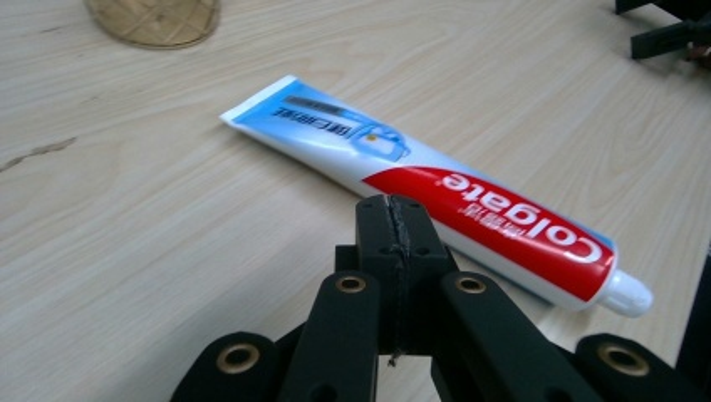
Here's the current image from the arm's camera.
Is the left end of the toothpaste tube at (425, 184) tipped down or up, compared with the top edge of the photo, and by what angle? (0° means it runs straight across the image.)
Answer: up by 28 deg
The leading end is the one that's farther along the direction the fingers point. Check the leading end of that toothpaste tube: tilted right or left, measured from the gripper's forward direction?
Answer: left
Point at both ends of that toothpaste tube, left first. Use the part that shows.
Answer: (236, 84) and (650, 303)
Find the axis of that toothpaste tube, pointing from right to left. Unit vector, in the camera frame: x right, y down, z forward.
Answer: (-0.85, -0.48, 0.22)
